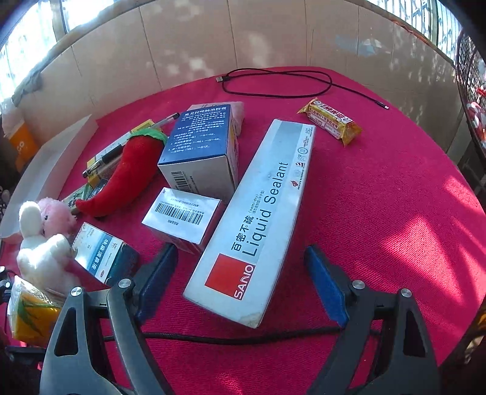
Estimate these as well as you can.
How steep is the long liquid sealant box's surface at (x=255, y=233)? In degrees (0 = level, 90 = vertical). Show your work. Normal (right, down, forward): [-0.11, -0.60, -0.79]
Up: [-0.11, -0.60, -0.79]
Result: 0 degrees
